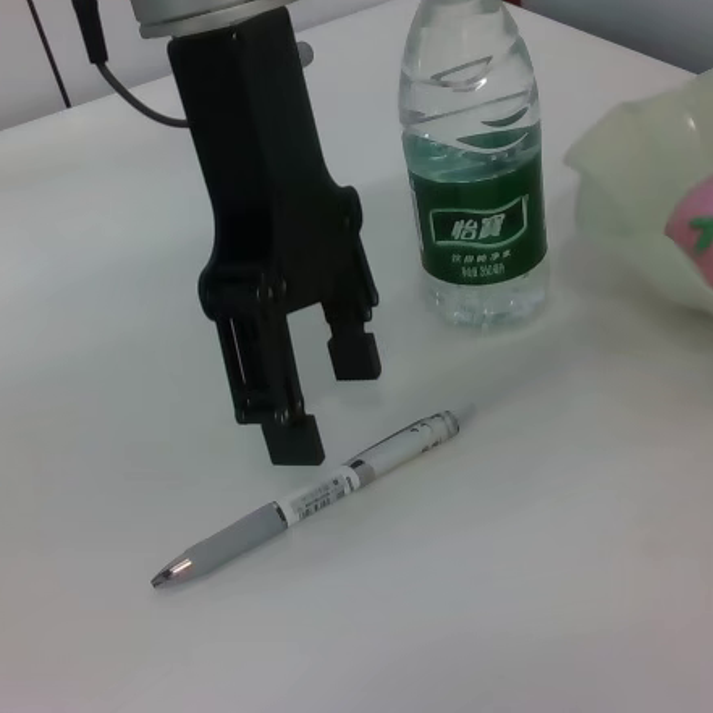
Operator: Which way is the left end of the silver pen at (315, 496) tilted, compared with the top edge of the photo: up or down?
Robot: down
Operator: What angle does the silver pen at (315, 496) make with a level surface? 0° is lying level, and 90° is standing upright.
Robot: 0 degrees
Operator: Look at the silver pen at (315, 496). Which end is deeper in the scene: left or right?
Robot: right
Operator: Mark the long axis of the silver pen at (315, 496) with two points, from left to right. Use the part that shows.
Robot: (153, 587) and (473, 408)
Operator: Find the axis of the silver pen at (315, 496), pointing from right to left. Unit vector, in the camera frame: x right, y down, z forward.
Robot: (-0.84, 0.43, -0.34)
